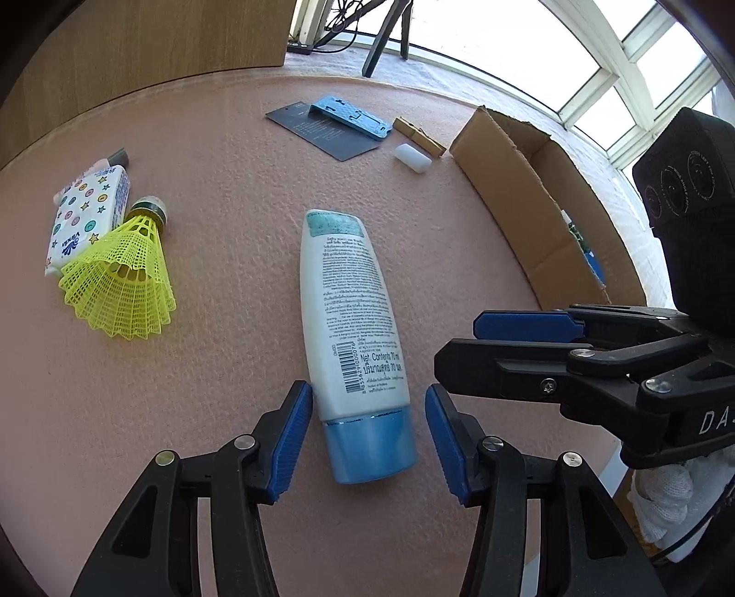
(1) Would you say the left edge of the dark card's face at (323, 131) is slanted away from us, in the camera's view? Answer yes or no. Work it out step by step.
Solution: Normal (right, down, forward): x=0.31, y=-0.38, z=-0.87
Result: No
